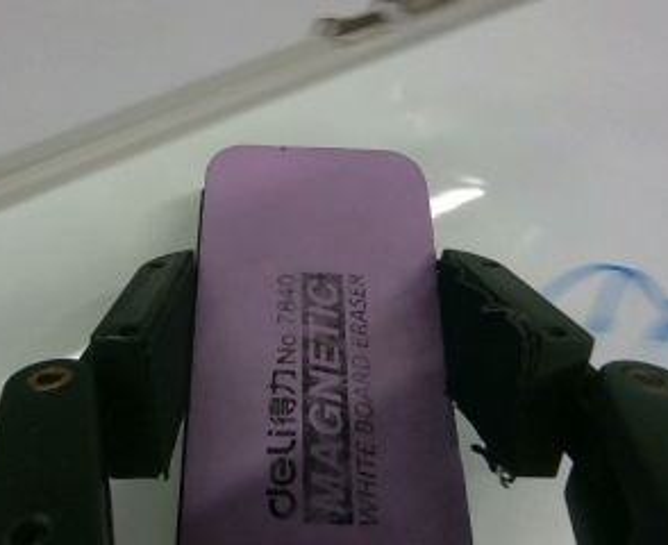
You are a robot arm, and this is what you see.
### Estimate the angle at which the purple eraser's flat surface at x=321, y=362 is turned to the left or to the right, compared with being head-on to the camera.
Right by 8 degrees

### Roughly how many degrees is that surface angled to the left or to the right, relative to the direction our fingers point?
Right by 3 degrees

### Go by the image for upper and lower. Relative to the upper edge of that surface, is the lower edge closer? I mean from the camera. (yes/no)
Yes

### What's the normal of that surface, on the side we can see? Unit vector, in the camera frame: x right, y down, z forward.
[0.15, -0.42, -0.89]

